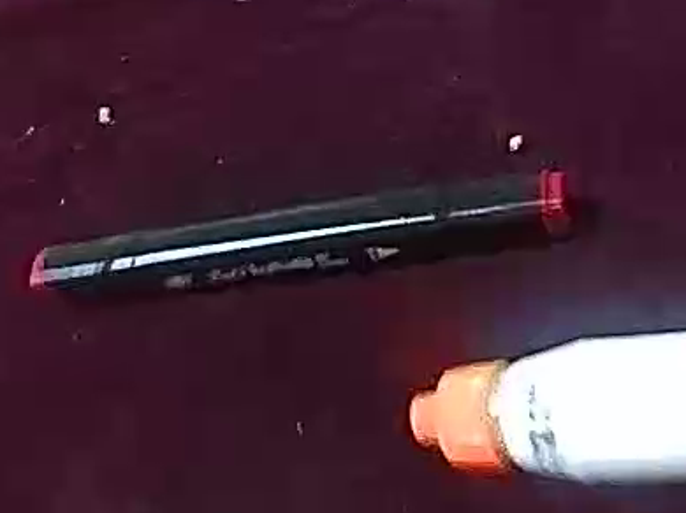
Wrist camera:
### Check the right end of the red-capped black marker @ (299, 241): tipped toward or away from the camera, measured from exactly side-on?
Toward

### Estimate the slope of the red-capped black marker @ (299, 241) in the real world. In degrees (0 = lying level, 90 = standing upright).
0 degrees

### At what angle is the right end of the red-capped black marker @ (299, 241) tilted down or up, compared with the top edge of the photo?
8 degrees up

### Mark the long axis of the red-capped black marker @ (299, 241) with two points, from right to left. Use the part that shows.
(570, 203) and (30, 280)

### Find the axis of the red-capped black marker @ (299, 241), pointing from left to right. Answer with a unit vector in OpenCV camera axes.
x=0.92, y=-0.12, z=-0.36

